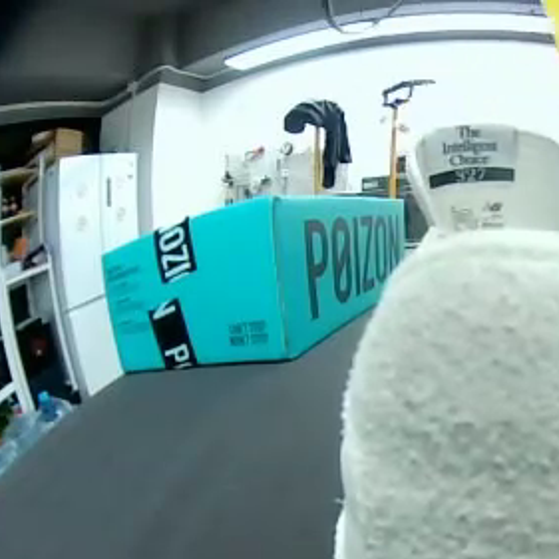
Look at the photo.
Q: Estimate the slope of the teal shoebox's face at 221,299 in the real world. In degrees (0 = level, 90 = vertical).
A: 89°
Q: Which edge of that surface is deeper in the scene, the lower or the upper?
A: lower
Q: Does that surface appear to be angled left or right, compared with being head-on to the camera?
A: left
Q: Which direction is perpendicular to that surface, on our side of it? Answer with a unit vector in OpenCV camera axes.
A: x=-0.50, y=0.17, z=-0.85
